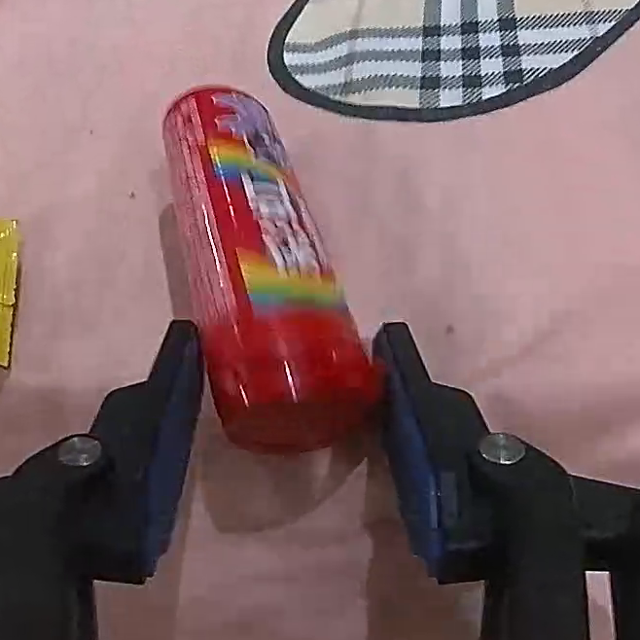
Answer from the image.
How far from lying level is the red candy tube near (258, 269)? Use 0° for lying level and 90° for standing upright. 2 degrees
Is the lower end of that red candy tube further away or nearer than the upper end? nearer
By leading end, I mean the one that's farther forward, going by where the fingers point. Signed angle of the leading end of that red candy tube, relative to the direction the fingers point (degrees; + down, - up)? -33
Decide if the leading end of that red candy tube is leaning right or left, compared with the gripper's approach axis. left
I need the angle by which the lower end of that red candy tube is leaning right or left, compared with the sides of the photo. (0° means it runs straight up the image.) right by 16 degrees
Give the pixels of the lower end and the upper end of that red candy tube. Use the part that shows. (313, 452) and (206, 84)
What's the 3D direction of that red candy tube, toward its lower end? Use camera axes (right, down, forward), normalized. [0.29, 0.85, -0.45]
